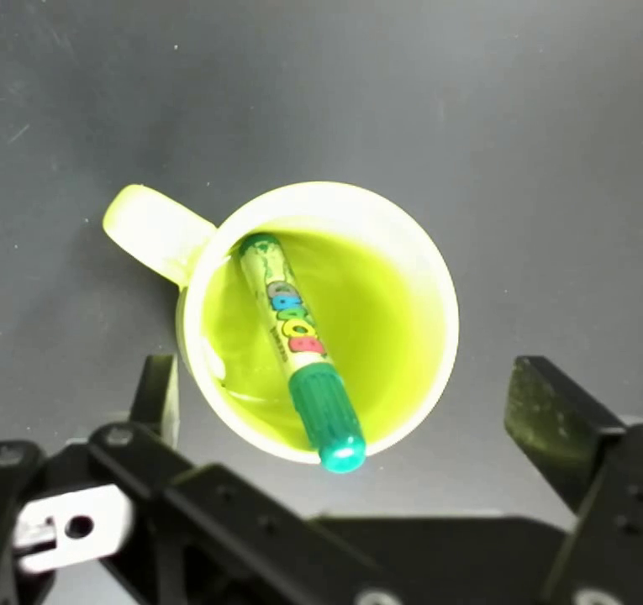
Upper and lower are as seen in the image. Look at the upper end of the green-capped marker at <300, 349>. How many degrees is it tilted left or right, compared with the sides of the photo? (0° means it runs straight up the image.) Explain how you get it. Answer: Ends: upper <251, 234>; lower <352, 470>
Result: left by 23°
